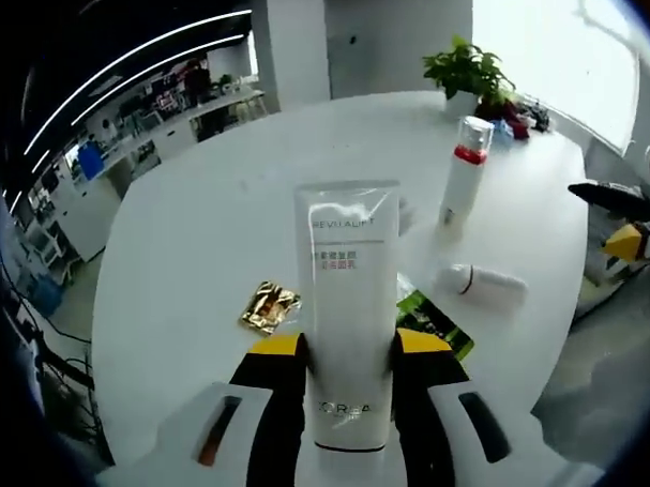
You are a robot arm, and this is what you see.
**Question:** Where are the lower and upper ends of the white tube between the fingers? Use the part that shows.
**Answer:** (x=349, y=451) and (x=345, y=181)

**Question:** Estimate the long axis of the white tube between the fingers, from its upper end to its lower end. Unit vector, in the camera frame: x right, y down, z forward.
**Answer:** (0.01, 1.00, -0.04)

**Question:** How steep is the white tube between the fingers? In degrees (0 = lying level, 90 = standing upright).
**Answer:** 41°

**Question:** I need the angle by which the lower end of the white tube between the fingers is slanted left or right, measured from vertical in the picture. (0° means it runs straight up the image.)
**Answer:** Right by 1°

